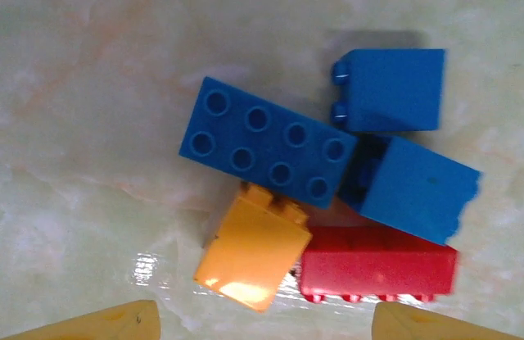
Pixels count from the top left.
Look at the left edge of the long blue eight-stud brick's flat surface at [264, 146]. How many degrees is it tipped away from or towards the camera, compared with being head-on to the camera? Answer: Towards by 2°.
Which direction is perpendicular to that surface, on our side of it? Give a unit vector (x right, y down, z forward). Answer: [0.03, 0.10, -0.99]
